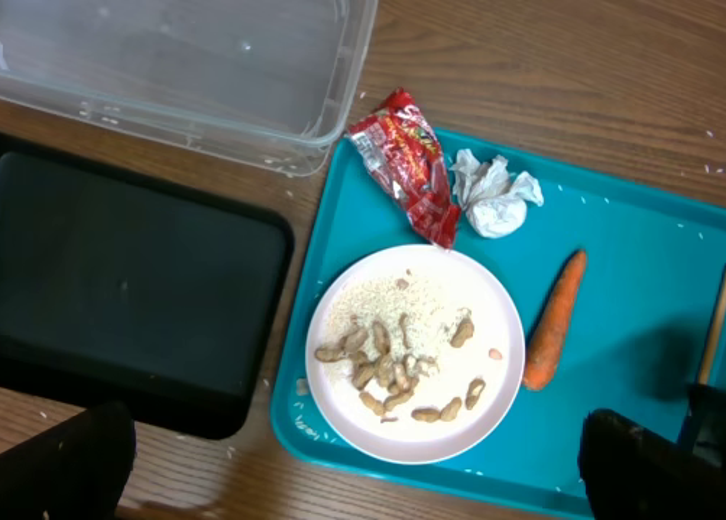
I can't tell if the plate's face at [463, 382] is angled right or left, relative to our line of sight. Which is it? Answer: Right.
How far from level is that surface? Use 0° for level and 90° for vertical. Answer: 1 degree.
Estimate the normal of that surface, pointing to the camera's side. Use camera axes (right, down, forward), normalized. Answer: (0.08, 0.03, -1.00)
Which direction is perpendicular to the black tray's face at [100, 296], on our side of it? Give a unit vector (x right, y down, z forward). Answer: (0.08, 0.01, -1.00)
